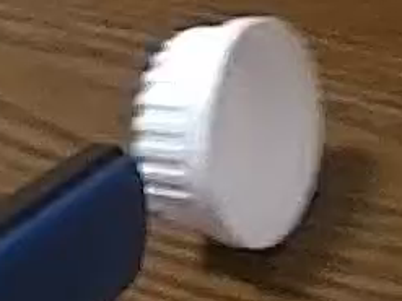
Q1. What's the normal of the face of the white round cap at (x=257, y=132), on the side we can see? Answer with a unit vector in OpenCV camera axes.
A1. (0.81, 0.08, -0.58)

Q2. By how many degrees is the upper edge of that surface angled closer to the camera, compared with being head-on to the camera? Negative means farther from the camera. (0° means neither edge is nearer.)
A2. 7

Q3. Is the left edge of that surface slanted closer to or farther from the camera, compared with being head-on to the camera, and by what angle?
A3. 57° closer

